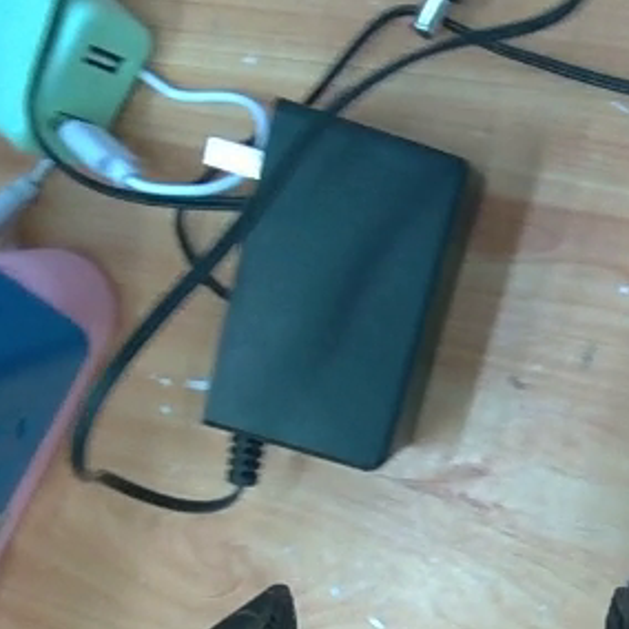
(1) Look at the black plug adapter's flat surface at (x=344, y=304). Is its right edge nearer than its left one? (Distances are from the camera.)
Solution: yes
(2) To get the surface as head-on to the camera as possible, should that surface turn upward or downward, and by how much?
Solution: turn it up by 1°
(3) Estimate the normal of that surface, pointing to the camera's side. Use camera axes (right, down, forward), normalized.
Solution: [-0.29, 0.03, -0.96]
